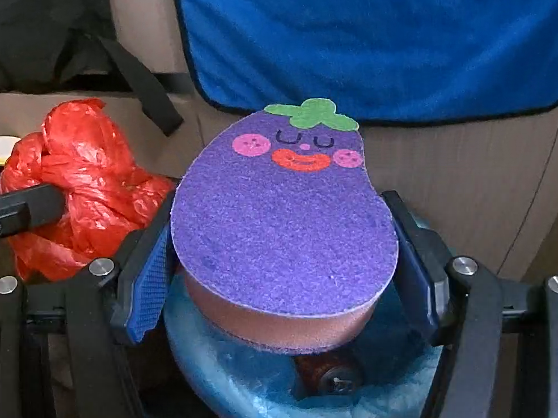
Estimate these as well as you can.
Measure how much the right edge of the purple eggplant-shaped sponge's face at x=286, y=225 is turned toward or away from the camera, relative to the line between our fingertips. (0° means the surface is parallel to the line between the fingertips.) 1 degree away from the camera
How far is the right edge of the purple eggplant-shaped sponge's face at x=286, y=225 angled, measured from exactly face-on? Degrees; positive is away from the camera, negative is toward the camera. 2
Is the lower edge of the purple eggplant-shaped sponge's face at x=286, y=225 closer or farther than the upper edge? closer
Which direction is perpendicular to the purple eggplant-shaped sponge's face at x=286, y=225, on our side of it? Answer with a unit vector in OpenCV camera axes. [0.02, -0.70, -0.72]
